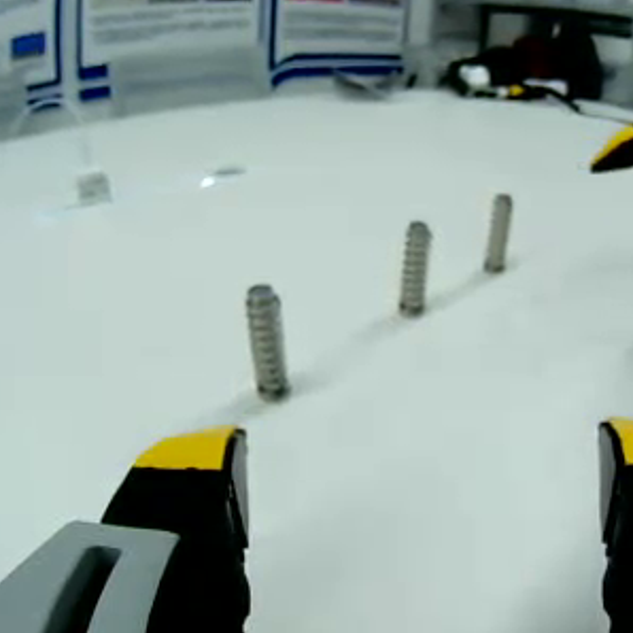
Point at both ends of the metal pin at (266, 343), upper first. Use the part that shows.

(261, 285) and (274, 400)

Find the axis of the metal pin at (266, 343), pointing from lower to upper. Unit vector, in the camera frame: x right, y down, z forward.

[-0.02, -0.81, -0.58]

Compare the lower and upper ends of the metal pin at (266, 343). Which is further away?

lower

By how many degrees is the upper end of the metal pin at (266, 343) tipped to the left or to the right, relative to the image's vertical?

7 degrees left

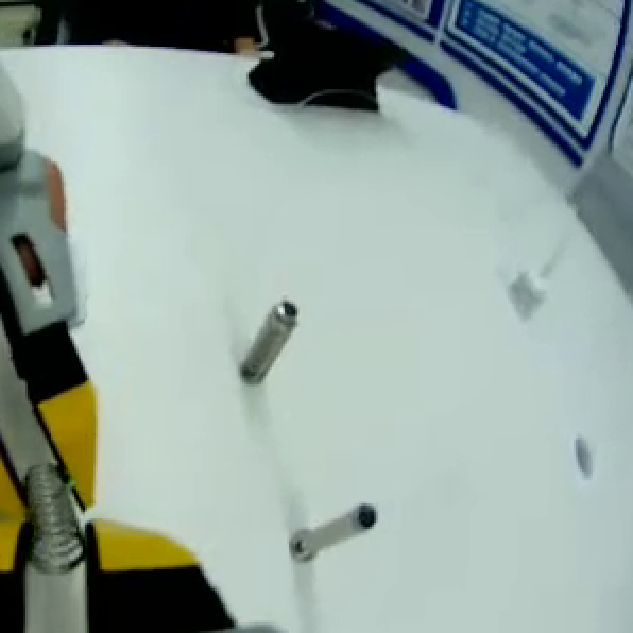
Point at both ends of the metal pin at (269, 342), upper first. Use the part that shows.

(290, 302) and (246, 382)

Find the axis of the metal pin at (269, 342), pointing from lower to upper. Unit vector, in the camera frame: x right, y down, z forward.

[0.40, -0.63, -0.67]

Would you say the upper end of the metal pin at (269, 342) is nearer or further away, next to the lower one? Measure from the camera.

nearer

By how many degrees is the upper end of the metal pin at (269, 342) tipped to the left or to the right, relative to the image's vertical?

29 degrees right

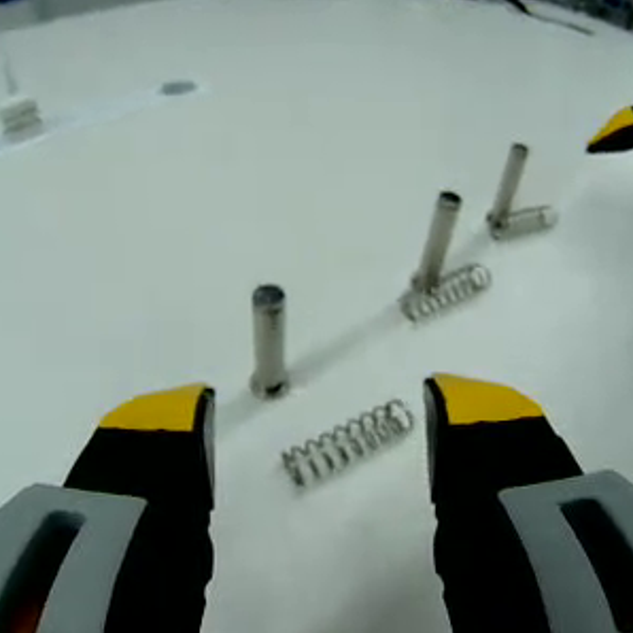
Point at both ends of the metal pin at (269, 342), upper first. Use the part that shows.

(268, 285) and (269, 398)

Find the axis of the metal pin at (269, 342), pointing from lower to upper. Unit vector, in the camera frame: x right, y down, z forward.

[0.07, -0.66, -0.75]

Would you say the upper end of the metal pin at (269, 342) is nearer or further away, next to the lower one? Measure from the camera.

nearer

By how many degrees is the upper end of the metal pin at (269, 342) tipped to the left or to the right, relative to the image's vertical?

1 degree left

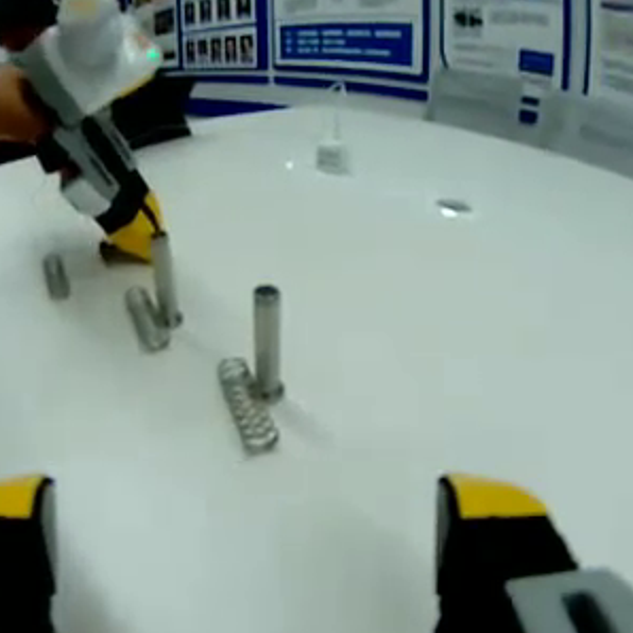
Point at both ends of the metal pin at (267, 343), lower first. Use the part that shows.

(267, 400) and (267, 285)

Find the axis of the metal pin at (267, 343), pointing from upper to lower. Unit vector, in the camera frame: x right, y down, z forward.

[-0.05, 0.84, 0.54]

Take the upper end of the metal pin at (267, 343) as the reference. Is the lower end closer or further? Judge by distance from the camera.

further

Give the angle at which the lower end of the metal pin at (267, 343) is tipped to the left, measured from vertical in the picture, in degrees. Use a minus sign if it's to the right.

0

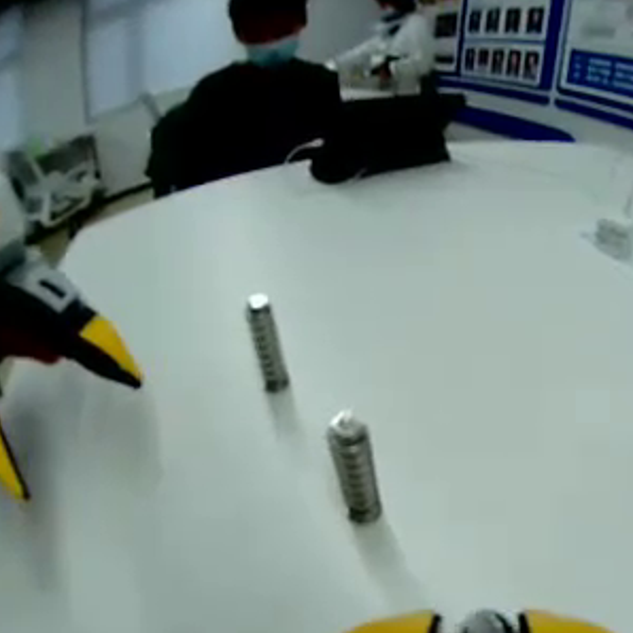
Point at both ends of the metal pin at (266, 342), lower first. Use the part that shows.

(279, 390) and (254, 294)

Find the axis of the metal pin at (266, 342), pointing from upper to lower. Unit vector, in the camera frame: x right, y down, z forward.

[0.14, 0.83, 0.54]

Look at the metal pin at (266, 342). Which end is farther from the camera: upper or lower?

lower

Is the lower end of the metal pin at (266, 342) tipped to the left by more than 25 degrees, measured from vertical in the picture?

nope

